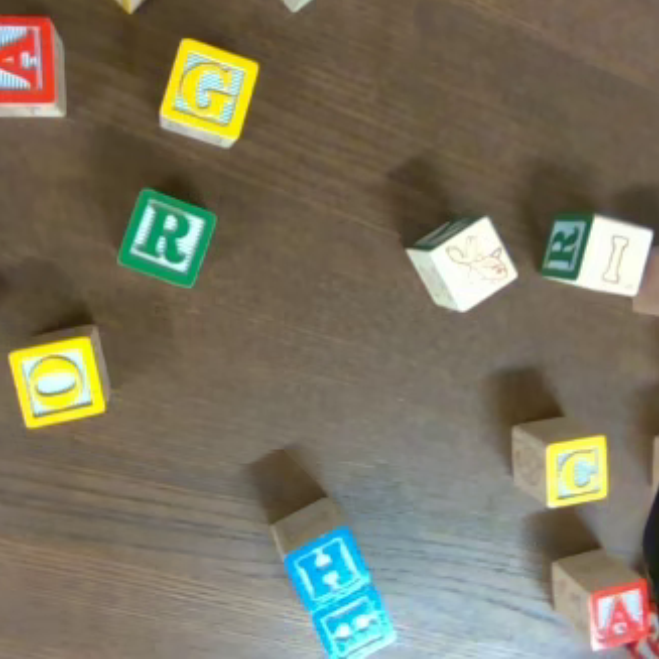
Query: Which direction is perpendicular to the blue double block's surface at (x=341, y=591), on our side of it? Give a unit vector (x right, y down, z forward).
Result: [0.25, 0.16, -0.96]
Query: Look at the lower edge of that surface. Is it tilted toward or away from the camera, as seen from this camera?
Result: away
